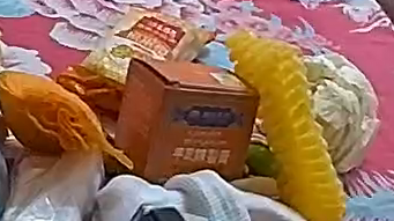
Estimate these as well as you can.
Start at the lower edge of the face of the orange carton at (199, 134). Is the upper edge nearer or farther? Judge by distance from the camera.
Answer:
nearer
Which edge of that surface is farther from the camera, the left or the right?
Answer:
right
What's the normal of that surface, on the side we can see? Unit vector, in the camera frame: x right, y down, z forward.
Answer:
[0.39, 0.29, -0.87]
